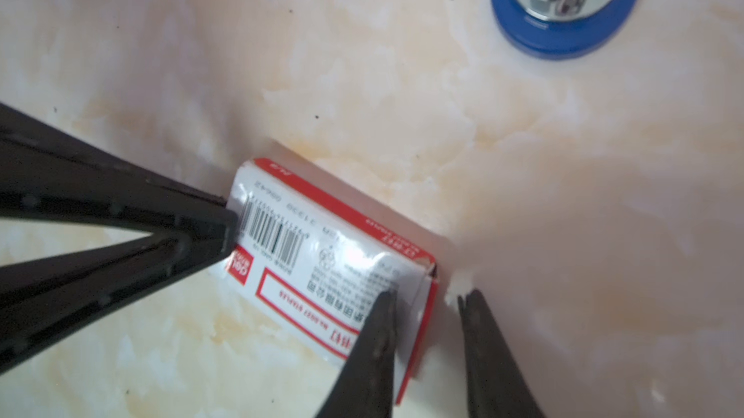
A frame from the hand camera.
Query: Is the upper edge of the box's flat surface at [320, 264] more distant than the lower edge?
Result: No.
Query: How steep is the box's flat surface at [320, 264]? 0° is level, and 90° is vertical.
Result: 1 deg.
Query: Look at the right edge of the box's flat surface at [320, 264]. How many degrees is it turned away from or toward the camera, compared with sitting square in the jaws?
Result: Toward the camera by 18 deg.
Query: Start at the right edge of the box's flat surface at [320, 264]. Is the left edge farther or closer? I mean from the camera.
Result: Farther.
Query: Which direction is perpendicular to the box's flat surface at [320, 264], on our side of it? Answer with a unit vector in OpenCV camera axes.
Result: [-0.44, 0.21, -0.87]
